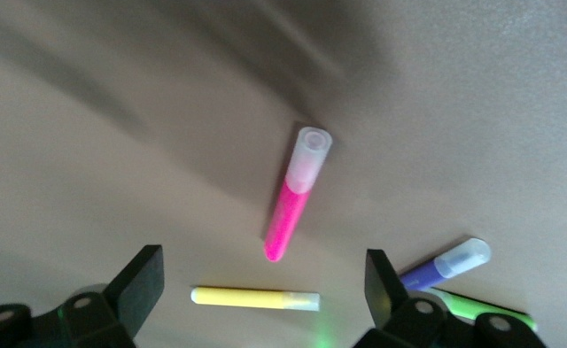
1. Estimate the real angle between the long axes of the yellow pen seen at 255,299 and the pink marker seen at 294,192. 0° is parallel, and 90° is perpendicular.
71 degrees
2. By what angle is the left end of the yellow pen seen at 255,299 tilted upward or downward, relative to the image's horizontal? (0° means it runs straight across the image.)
4 degrees up
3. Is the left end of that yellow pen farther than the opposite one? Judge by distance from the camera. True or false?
true
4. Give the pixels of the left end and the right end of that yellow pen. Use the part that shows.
190,294 and 319,302
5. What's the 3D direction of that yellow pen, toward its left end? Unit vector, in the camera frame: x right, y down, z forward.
[-0.98, 0.01, 0.20]
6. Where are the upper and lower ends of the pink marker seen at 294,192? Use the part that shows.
317,128 and 271,260
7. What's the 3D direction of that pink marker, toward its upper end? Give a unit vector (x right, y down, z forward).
[0.17, -0.59, -0.79]
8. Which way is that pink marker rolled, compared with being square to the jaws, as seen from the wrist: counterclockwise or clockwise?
CW
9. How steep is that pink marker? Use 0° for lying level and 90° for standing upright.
2 degrees
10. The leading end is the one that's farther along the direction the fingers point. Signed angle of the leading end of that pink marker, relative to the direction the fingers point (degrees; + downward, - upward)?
47
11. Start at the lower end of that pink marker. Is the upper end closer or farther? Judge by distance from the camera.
closer
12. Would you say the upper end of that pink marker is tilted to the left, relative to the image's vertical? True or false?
false
